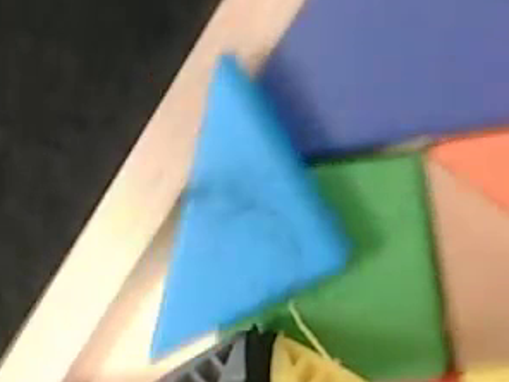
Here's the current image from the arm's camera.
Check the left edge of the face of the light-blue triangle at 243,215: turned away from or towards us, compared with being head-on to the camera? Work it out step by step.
Normal (right, down, forward): (-0.26, 0.11, -0.96)
Result: away from us
